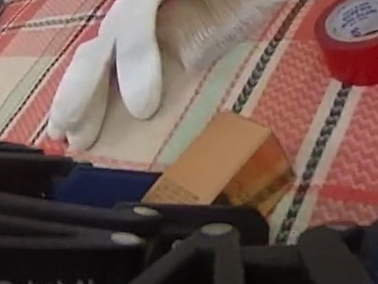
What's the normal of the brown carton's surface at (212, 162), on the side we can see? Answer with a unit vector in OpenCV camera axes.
[-0.46, -0.66, -0.59]
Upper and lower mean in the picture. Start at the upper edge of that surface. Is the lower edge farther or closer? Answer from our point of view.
Closer.
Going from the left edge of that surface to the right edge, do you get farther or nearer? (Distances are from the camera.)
Nearer.
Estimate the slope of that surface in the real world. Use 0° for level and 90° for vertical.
4°.
